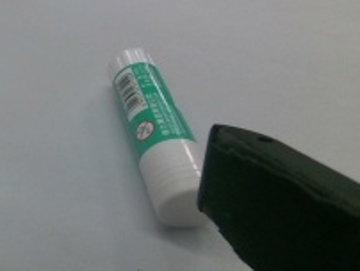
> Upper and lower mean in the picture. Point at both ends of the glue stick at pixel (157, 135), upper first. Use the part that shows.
(126, 50) and (189, 227)
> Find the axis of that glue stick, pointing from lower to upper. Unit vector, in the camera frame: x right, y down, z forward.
x=-0.26, y=-0.73, z=0.64
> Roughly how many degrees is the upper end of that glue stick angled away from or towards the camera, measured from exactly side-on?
Away by 43°
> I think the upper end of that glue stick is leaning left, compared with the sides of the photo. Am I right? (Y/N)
Y
